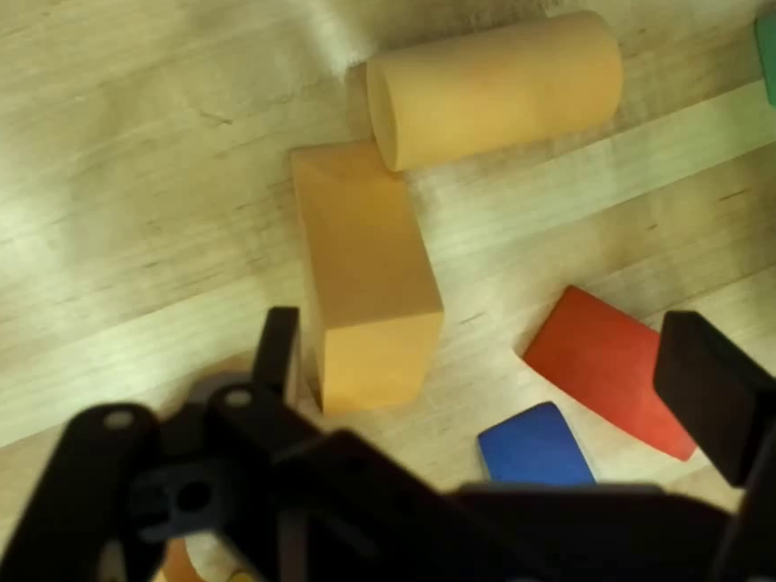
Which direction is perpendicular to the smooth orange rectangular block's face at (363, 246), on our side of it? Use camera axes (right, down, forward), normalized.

x=0.11, y=-0.45, z=-0.88

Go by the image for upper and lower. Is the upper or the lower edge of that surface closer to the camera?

Lower.

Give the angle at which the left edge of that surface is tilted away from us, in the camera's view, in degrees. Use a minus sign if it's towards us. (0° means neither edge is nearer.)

-5

